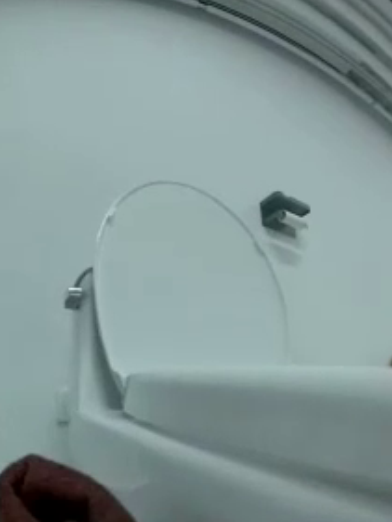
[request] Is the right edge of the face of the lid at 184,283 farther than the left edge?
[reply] yes
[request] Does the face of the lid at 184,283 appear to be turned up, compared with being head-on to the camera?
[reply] yes
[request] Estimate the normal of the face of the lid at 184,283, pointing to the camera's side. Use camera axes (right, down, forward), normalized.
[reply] [0.46, -0.58, -0.67]
